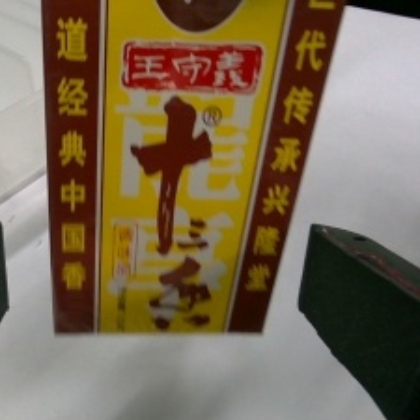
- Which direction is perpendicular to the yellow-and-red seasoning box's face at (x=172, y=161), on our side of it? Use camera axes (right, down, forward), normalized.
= [0.23, 0.37, -0.90]
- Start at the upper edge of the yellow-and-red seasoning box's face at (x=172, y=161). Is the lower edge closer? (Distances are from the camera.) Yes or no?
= no
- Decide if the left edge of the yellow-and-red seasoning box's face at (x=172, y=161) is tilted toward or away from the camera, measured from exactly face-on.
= toward the camera
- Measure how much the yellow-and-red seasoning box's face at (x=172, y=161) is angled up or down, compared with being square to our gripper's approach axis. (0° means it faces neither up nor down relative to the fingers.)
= down by 6 deg
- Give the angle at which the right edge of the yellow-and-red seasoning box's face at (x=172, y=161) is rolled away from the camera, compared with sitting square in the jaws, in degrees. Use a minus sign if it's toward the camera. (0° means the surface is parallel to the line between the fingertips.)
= 1
